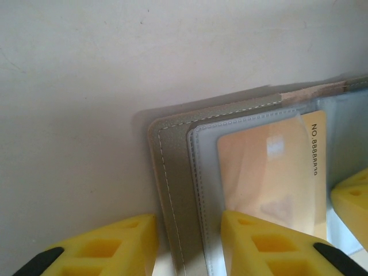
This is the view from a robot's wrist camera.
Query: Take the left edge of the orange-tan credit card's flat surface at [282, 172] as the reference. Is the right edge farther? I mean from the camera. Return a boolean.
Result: true
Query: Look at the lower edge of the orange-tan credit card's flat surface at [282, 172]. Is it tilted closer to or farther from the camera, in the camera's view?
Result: farther from the camera
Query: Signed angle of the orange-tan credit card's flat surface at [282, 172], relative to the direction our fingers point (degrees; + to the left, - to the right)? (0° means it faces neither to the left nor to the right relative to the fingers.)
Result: -20
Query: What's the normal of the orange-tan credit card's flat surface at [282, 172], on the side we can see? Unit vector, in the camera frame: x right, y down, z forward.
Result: [0.33, 0.19, -0.93]
